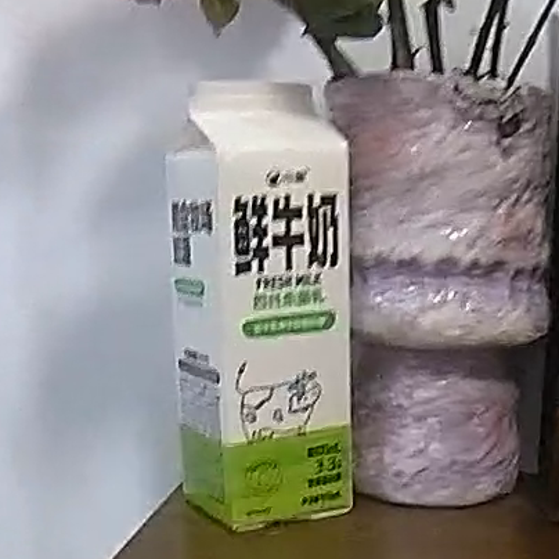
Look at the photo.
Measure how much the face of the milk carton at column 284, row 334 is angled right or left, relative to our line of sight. Right by 26 deg
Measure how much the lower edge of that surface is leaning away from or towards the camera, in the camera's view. Away by 7 deg
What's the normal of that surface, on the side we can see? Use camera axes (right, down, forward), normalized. (0.44, 0.07, -0.90)
